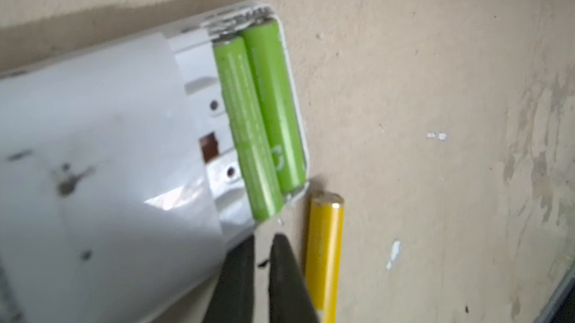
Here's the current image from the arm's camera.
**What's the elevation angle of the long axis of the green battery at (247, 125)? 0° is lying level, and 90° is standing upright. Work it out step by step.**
Ends: upper (226, 40); lower (270, 217)
Axis, lower to upper (right, down, forward): x=-0.23, y=-0.90, z=-0.38
Up: x=0.62, y=0.24, z=-0.74
Result: 5°.

